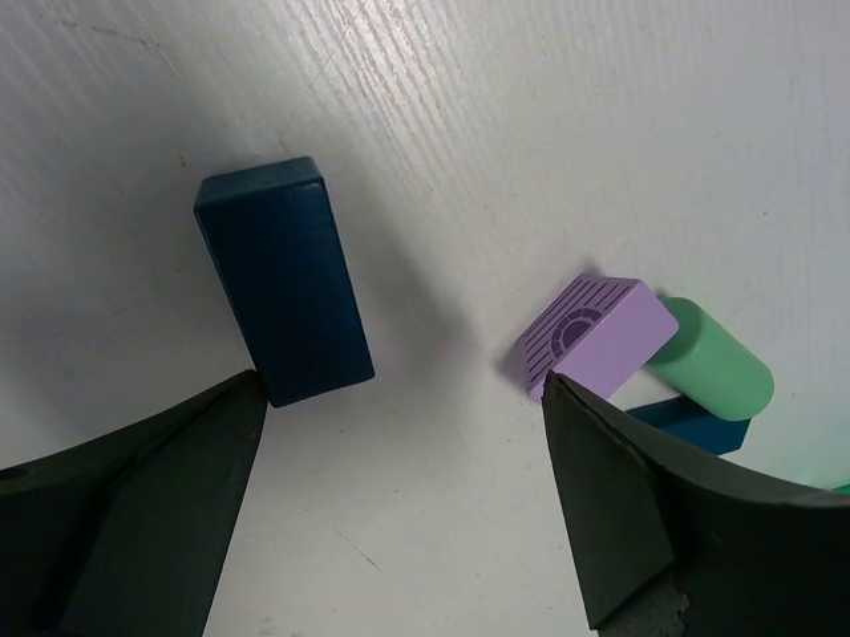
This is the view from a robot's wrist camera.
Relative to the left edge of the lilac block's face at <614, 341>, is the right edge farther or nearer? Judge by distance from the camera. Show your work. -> Normal (right, down, forward): [0.28, 0.42, -0.87]
Result: farther
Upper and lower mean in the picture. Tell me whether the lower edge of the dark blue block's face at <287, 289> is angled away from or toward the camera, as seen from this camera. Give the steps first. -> Normal (right, down, forward): [0.27, 0.45, -0.85]
Result: away
